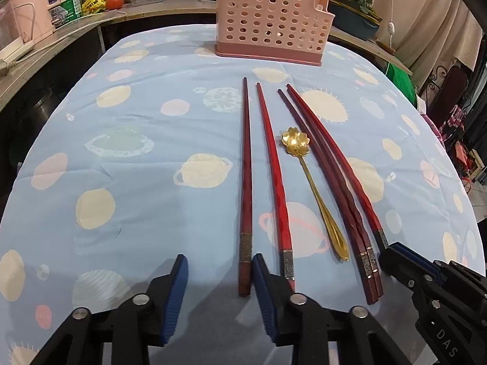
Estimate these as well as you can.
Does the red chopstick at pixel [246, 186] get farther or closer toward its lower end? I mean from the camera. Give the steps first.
Ends: lower [243, 296]; upper [244, 77]
Axis, upper to lower (right, down, forward): [-0.01, 0.83, -0.56]
Result: closer
